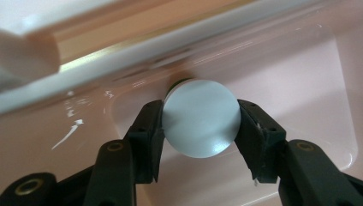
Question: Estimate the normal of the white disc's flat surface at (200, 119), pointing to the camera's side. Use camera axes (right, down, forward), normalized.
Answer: (0.03, 0.11, -0.99)

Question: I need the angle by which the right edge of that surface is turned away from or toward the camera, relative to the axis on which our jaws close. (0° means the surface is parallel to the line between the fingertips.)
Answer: 2 deg away

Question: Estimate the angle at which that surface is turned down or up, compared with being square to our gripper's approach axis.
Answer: 11 deg up

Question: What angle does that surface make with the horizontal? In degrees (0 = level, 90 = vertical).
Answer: 5 deg

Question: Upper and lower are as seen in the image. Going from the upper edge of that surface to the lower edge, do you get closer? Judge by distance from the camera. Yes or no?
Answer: no

